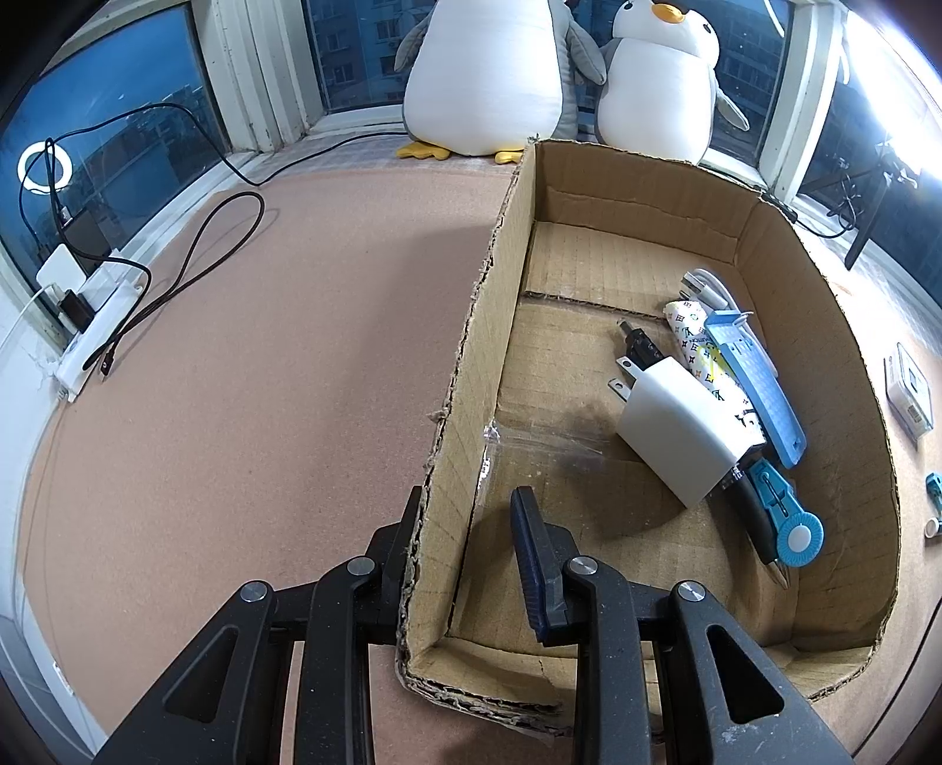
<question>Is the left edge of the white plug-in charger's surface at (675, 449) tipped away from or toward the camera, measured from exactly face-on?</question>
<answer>away</answer>
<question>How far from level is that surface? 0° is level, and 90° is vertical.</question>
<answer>83 degrees</answer>
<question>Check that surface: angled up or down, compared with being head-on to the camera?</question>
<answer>down</answer>
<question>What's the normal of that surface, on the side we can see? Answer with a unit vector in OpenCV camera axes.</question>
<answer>x=-0.83, y=0.43, z=-0.35</answer>
